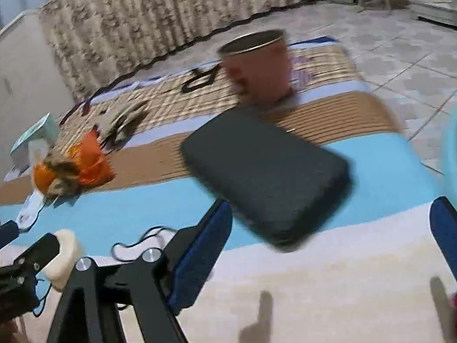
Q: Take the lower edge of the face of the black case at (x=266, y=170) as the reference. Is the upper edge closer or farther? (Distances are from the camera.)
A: farther
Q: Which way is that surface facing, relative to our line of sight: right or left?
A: left
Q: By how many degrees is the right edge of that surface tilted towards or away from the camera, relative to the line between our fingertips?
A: 8° towards the camera
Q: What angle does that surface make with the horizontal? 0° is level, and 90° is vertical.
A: 3°
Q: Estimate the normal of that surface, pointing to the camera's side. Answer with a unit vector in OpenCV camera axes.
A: (-0.37, -0.65, -0.66)
